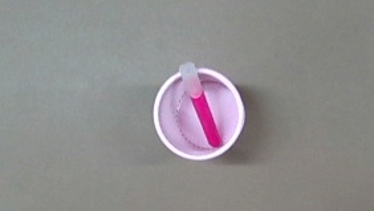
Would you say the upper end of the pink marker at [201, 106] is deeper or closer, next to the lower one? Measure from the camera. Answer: closer
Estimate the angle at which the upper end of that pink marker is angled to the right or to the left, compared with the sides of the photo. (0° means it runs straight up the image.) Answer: left by 21°
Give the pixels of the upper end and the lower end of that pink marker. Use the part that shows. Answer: [184, 63] and [217, 147]
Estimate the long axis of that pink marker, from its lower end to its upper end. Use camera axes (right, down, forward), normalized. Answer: x=-0.26, y=-0.63, z=-0.73
